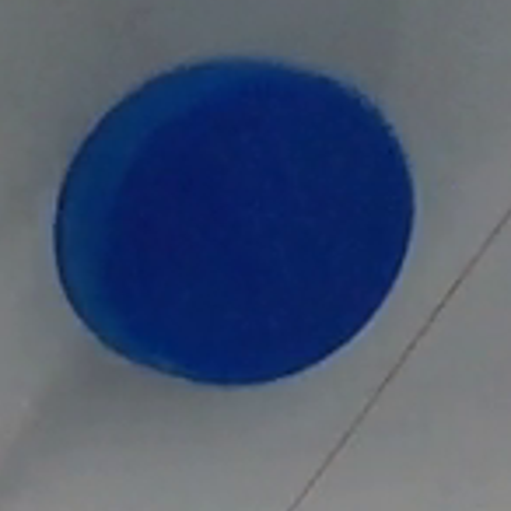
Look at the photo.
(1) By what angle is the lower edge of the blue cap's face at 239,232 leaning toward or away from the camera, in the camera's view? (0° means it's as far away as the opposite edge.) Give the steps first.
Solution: Normal (right, down, forward): x=0.26, y=0.11, z=-0.96
Result: 6° away
